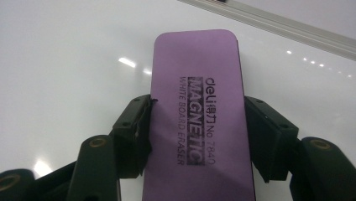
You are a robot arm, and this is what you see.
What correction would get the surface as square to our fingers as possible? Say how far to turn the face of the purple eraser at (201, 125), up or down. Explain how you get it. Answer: Normal (right, down, forward): [-0.11, -0.30, -0.95]
Fingers: [-0.01, -0.31, 0.95]
Result: turn it down by 35 deg
